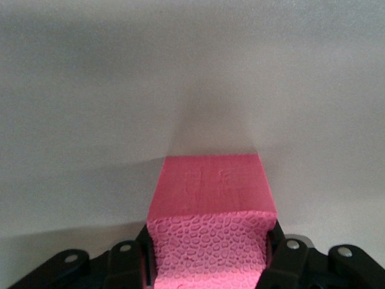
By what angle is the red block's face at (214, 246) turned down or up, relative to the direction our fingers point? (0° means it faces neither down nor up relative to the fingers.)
8° down.

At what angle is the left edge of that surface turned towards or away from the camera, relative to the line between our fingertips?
5° towards the camera.

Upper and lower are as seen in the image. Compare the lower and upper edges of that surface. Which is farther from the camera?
The lower edge.

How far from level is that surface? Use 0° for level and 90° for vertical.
8°.

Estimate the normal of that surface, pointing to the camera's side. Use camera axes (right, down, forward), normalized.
x=-0.04, y=0.35, z=-0.94

